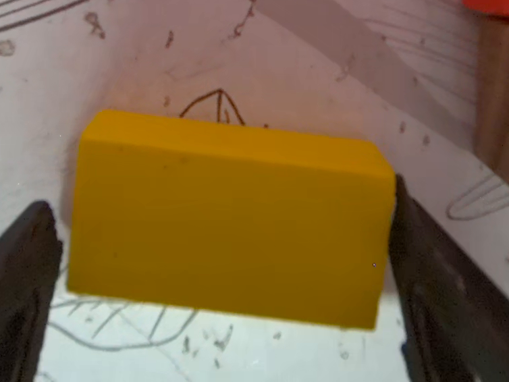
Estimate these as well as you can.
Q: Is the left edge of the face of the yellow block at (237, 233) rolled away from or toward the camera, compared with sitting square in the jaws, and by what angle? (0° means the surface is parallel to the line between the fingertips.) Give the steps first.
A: Normal (right, down, forward): x=0.05, y=0.45, z=-0.89
Line between the fingertips: x=1.00, y=-0.01, z=0.07
Result: 1° away from the camera
